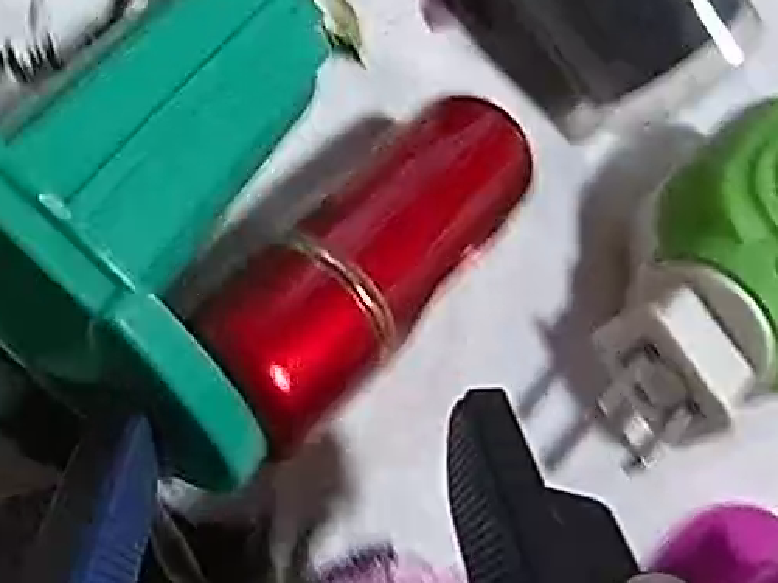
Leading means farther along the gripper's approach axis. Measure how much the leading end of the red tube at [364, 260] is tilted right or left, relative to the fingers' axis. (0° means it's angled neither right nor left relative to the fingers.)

39 degrees right

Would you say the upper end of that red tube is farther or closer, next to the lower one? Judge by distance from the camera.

farther

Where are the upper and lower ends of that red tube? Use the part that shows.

[504, 112] and [221, 405]

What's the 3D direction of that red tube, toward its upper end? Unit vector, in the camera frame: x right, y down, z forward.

x=0.53, y=-0.59, z=0.61

